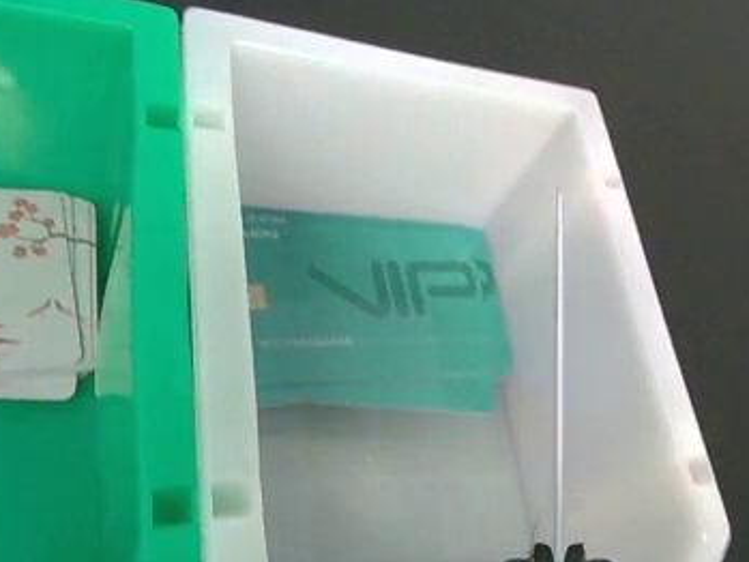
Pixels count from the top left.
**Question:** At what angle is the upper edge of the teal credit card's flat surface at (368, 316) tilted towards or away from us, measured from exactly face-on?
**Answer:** 26 degrees away

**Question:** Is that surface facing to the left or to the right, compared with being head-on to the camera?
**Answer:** right

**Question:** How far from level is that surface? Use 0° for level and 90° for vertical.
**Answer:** 4 degrees

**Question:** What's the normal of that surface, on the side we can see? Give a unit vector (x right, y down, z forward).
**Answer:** (0.30, -0.46, -0.83)

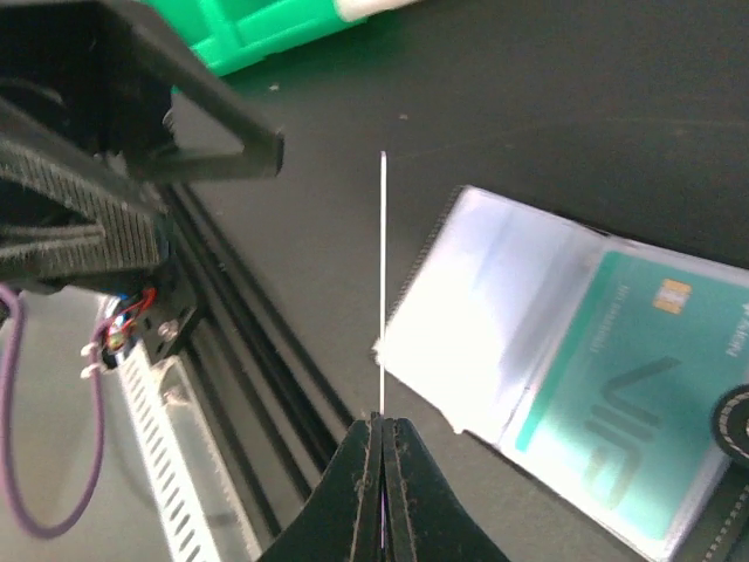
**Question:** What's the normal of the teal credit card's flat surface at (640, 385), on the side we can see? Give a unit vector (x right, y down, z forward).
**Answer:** (-0.60, -0.24, -0.76)

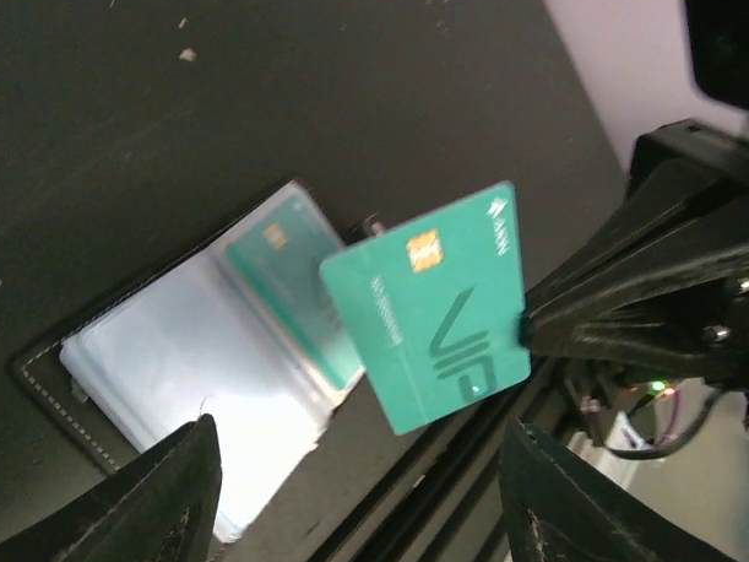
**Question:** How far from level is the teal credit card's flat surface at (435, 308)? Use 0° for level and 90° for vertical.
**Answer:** 53 degrees

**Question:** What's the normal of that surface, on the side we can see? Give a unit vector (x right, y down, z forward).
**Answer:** (0.28, 0.55, -0.79)

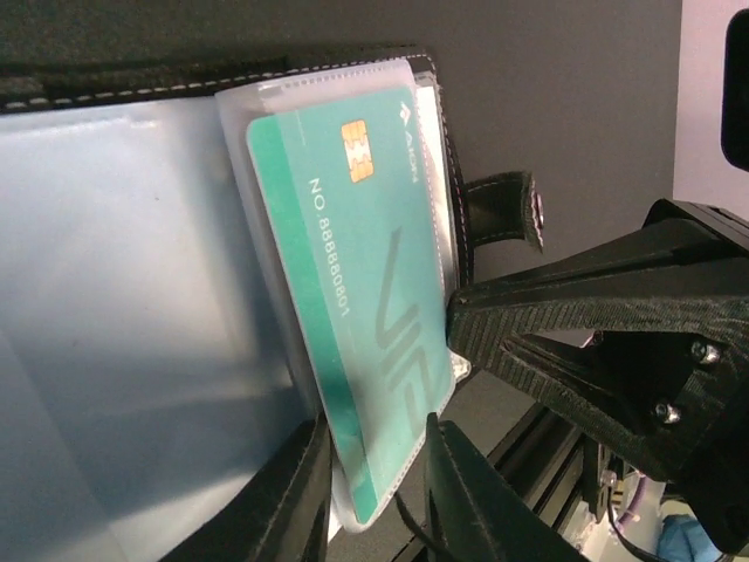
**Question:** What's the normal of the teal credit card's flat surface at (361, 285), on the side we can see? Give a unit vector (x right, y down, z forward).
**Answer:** (0.80, 0.07, -0.59)

